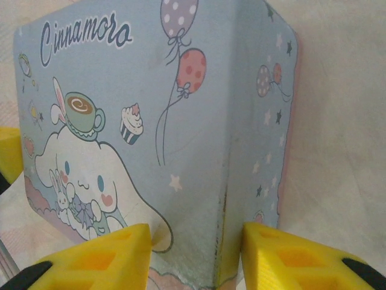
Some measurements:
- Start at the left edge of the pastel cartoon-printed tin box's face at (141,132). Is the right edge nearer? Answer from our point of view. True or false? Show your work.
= Normal (right, down, forward): [-0.62, 0.11, -0.78]
Result: true
